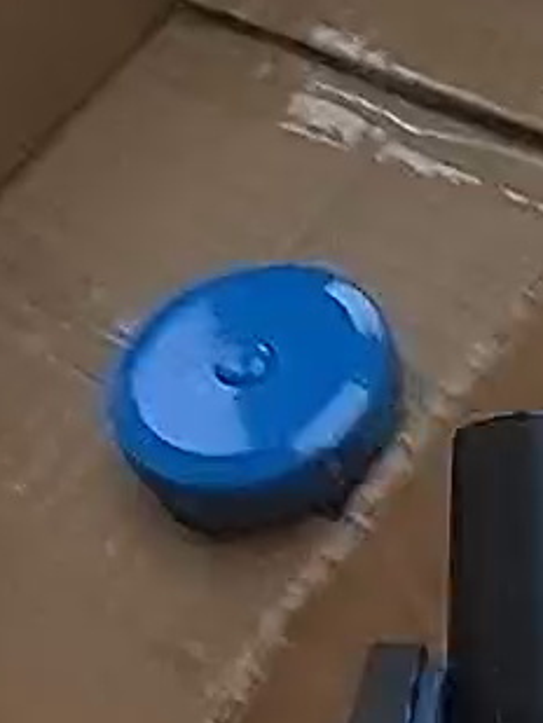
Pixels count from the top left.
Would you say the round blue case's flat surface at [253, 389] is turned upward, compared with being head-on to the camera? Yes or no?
Yes.
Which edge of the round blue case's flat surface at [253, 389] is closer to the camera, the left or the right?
The right edge.
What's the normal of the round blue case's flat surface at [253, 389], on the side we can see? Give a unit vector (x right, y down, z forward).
[-0.32, -0.60, -0.74]
